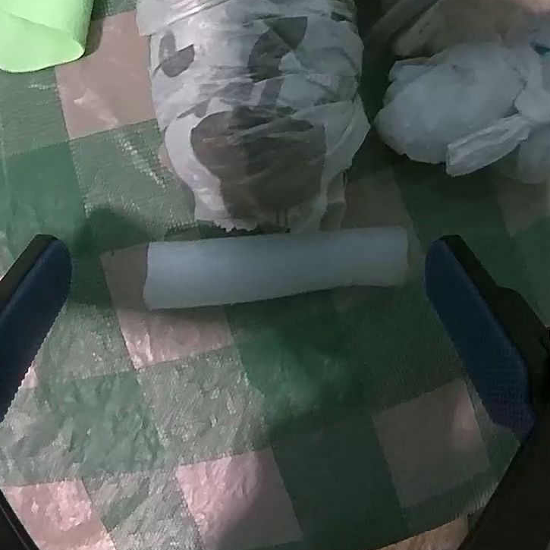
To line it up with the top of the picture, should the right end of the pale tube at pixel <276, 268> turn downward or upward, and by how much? Turn it 7° down.
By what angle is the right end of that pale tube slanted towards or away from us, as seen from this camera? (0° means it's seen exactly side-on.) 7° away.
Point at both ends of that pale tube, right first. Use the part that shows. <408, 247> and <142, 279>
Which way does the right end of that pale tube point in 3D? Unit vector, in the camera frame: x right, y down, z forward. x=0.99, y=-0.12, z=0.11
